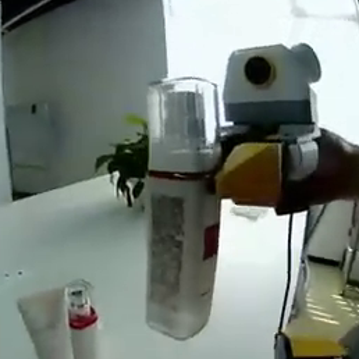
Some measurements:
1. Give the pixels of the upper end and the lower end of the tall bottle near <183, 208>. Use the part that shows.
<184, 78> and <172, 338>
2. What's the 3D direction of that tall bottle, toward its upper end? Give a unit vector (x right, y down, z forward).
(0.03, -0.99, -0.13)
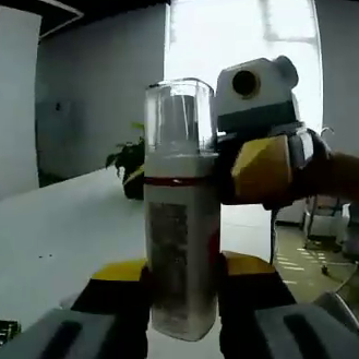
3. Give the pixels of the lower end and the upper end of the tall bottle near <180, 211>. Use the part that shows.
<184, 340> and <175, 79>
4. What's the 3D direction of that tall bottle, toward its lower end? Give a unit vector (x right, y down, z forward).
(0.04, 1.00, 0.08)
